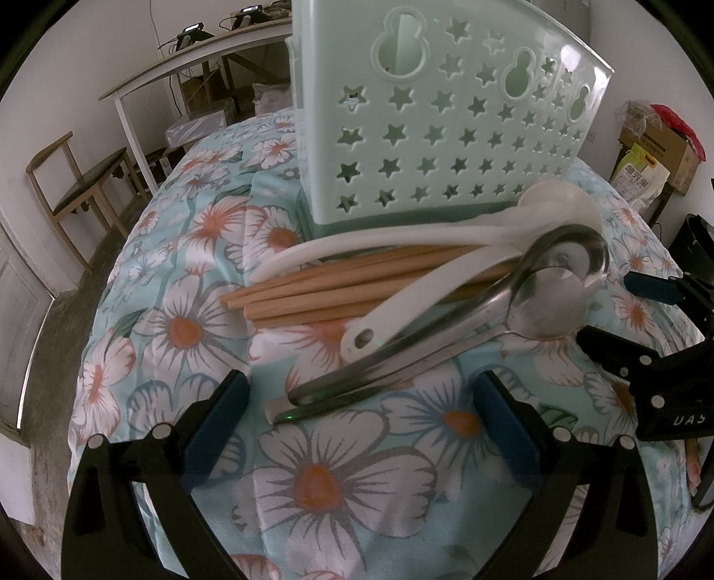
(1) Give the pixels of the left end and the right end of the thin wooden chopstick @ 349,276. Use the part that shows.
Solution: 225,305 and 475,251
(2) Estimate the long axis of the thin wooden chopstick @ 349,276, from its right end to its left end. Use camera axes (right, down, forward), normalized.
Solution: x=-0.98, y=0.21, z=0.05
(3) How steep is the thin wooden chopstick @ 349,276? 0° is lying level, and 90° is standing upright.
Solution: 6°
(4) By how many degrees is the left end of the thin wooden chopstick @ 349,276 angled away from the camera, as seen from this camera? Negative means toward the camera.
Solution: 5
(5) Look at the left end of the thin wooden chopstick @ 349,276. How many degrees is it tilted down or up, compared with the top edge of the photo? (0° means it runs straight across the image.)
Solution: down by 12°
